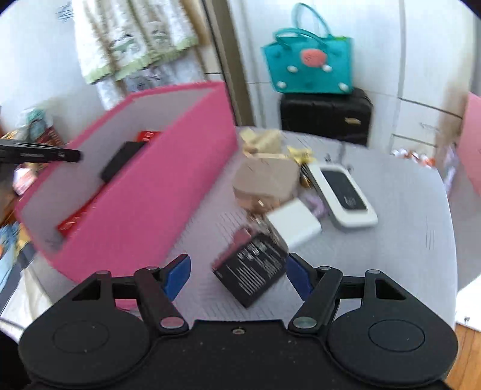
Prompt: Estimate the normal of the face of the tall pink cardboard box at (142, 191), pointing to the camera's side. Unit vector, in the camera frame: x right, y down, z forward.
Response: x=0.90, y=0.18, z=-0.40

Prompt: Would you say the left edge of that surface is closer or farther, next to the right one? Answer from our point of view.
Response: closer

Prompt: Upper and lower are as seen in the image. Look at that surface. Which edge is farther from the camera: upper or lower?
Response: the lower edge

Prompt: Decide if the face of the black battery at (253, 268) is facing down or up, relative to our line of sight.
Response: up

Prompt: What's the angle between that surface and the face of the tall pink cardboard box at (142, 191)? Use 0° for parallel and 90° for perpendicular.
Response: 86°

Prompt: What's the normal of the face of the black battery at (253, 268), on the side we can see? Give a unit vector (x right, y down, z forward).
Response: x=-0.12, y=-0.64, z=-0.75

